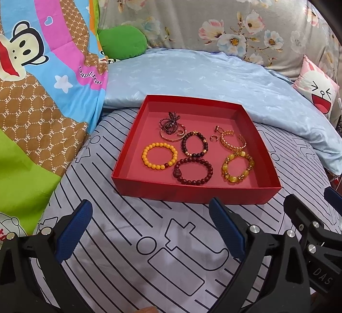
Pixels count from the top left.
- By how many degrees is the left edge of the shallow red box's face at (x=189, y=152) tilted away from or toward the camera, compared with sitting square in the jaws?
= away by 5 degrees
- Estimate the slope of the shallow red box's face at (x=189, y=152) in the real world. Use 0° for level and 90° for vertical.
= 1 degree
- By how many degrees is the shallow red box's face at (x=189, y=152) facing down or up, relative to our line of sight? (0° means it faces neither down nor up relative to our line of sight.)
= up by 44 degrees
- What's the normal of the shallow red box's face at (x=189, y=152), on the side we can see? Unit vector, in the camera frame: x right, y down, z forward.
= [0.04, -0.67, -0.74]
